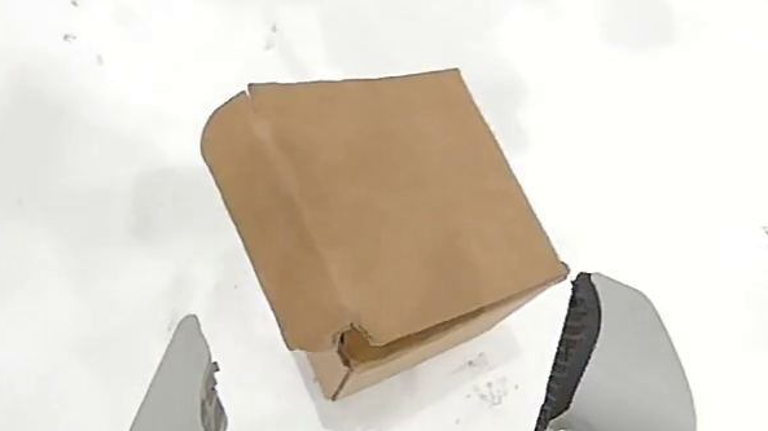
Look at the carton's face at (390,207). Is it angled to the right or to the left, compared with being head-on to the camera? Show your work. Normal (right, down, forward): x=0.39, y=-0.48, z=-0.79
Result: Right
